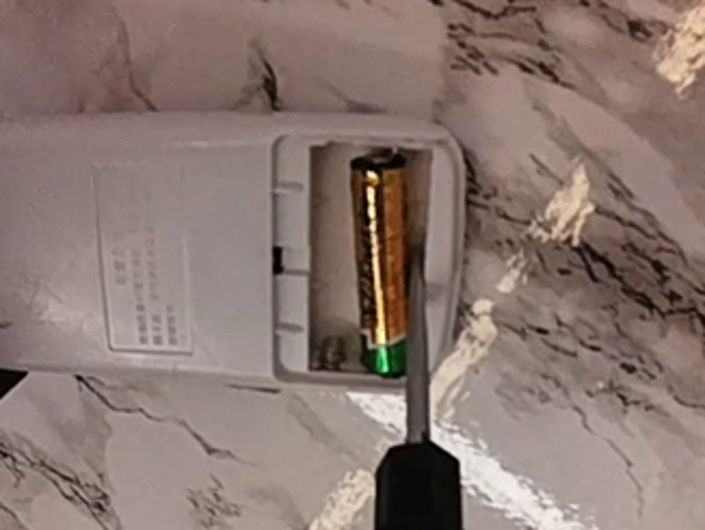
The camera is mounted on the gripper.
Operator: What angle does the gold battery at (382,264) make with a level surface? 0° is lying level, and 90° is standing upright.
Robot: 7 deg
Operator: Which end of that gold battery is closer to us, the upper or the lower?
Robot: upper
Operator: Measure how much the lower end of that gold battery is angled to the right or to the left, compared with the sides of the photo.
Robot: right by 1 deg
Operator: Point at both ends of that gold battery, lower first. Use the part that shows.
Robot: (385,375) and (380,152)
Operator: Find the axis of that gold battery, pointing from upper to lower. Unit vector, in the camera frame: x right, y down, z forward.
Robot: (0.04, 0.94, 0.33)
